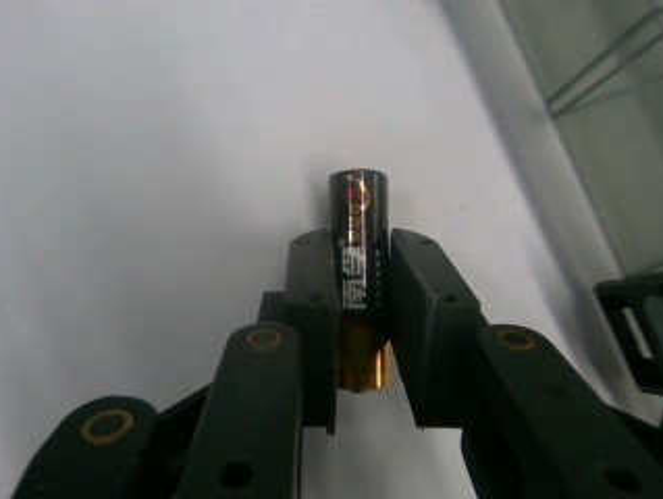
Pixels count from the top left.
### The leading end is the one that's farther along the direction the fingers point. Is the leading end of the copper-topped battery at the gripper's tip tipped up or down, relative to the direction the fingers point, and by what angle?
up by 72°

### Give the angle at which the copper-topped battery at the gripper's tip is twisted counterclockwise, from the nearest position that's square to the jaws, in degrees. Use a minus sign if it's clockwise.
3

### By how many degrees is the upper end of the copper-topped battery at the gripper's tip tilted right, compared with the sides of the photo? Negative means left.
-2

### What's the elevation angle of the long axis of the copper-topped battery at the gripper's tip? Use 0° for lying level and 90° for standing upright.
7°

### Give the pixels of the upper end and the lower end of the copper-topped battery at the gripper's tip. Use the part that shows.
358,170 and 366,391

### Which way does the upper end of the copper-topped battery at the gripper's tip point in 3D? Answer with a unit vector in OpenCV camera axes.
(-0.04, -1.00, 0.00)

